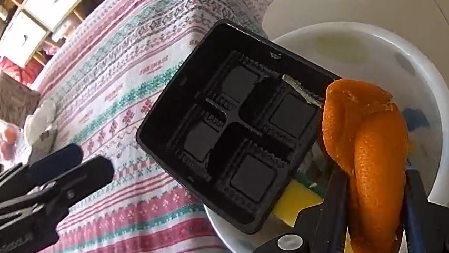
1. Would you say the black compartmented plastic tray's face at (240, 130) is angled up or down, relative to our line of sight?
Up.
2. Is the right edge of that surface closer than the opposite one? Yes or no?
Yes.
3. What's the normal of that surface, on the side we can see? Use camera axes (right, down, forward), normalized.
x=-0.40, y=-0.32, z=-0.86
